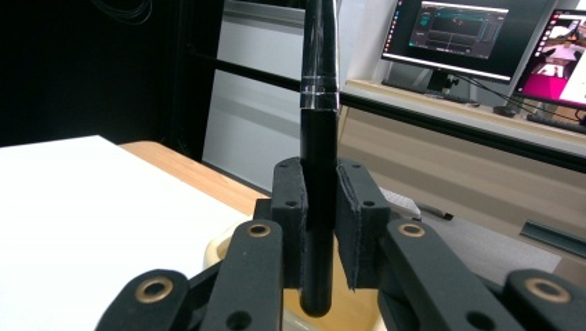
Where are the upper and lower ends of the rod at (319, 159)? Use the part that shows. (321, 0) and (317, 316)
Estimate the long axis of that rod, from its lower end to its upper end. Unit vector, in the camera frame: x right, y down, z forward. [0.00, -0.99, -0.14]
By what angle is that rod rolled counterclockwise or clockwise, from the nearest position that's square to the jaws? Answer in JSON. {"direction": "none", "degrees": 0}
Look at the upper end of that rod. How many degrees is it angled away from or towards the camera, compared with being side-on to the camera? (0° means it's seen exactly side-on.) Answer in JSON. {"direction": "towards", "degrees": 9}
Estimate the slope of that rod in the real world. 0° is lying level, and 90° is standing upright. 73 degrees
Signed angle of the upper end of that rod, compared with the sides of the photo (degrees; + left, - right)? -1
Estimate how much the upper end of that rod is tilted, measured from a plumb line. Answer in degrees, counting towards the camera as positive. -11
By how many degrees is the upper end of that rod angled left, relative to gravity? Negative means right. 14
